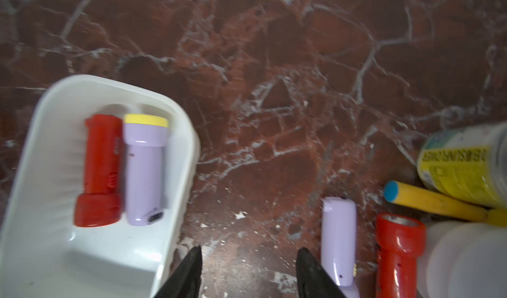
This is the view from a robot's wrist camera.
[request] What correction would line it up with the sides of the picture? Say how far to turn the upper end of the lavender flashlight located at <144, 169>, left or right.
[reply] Turn it 3° left
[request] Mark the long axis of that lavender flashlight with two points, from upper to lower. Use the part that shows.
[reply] <147, 114> and <141, 225>
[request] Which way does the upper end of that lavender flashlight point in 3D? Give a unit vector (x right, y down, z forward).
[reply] x=0.08, y=-1.00, z=-0.01
